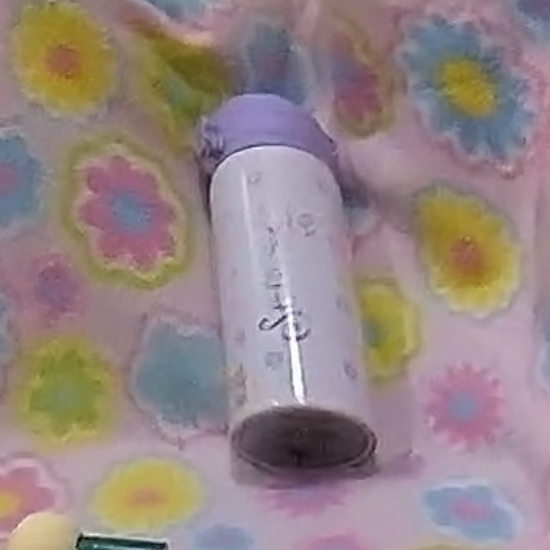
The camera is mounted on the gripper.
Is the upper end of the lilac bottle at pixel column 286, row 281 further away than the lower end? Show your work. Ends: upper column 253, row 95; lower column 311, row 470
Axis, lower to upper (right, down, forward): x=-0.08, y=-0.80, z=0.59
Result: yep
